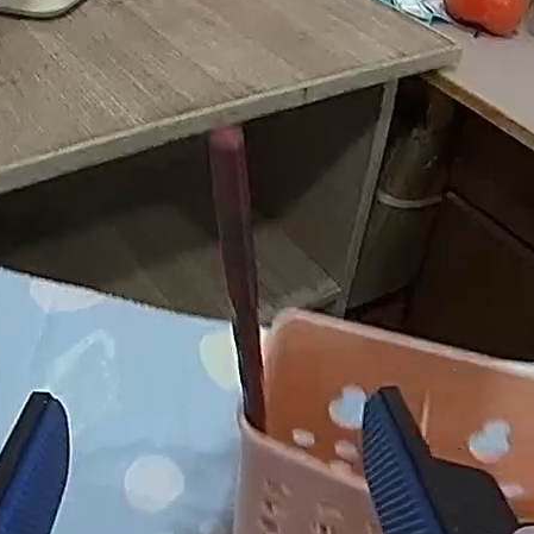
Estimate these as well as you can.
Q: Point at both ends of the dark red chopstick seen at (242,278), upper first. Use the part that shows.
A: (225,126) and (257,430)
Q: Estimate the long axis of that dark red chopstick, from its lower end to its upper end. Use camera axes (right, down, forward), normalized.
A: x=-0.05, y=-0.73, z=-0.68
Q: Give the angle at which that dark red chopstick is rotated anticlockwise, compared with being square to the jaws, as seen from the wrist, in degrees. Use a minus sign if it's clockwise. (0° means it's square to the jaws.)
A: 7
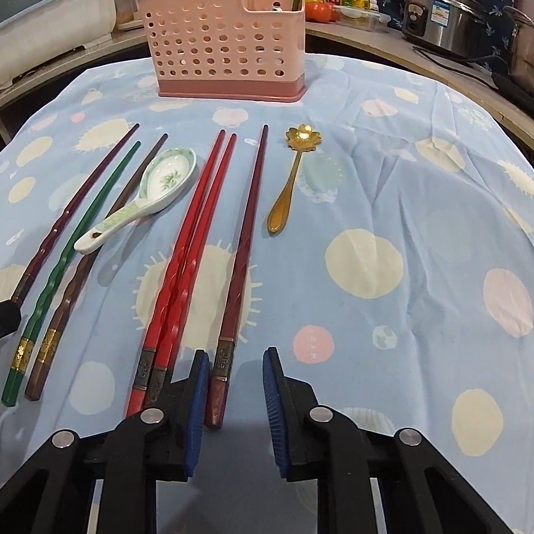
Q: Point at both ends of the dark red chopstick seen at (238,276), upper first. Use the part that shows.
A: (266,125) and (211,428)
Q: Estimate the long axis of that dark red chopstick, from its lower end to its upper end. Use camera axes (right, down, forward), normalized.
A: x=0.09, y=-0.80, z=0.60
